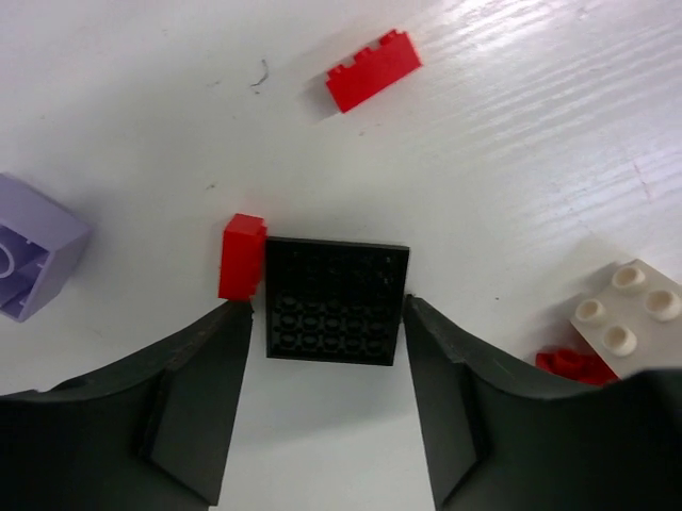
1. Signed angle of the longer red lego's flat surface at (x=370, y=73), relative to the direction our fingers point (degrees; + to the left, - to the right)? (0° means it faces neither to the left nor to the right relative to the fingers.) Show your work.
Normal (right, down, forward): x=-0.02, y=0.38, z=-0.93
Fingers: x=0.00, y=-0.76, z=0.65
Result: 1
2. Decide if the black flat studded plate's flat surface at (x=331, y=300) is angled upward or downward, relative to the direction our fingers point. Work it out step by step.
Normal (right, down, forward): x=-0.03, y=0.40, z=-0.92
Fingers: x=0.00, y=-0.76, z=0.65
Result: Up
